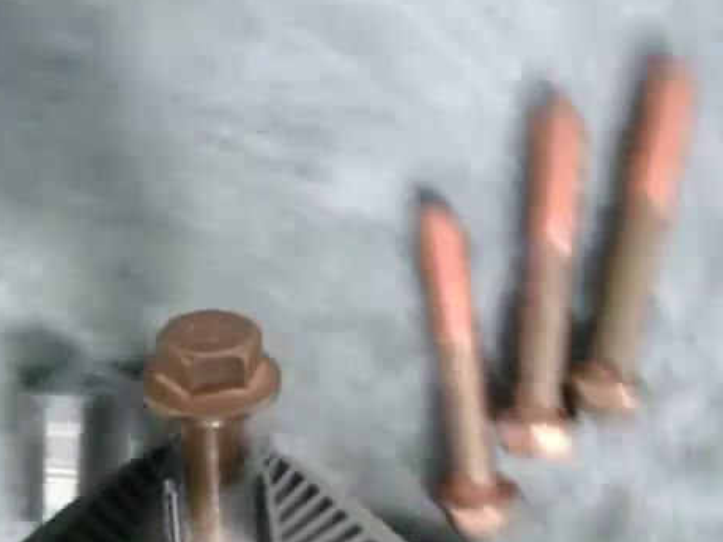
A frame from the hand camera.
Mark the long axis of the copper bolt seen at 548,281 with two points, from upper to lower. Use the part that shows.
563,94 and 534,456
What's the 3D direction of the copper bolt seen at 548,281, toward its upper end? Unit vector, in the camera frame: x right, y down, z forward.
(0.01, -1.00, -0.10)
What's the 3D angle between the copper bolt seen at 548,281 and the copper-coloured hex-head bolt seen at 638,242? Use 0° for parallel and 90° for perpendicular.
7°
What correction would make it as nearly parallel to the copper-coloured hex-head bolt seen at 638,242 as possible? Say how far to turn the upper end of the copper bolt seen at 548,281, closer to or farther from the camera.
turn it 3° farther from the camera
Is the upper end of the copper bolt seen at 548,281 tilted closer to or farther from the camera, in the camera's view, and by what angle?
6° closer
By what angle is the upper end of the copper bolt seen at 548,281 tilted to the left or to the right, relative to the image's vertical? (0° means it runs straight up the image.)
5° right
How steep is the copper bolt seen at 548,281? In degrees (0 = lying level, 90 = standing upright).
5°
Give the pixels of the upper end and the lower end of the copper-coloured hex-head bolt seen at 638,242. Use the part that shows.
678,56 and 600,411
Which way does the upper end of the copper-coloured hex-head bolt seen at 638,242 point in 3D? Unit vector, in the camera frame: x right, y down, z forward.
(0.13, -0.99, -0.07)
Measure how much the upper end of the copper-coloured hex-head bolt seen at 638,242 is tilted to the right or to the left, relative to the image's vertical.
12° right
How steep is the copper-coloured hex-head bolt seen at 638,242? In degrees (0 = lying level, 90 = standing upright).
5°
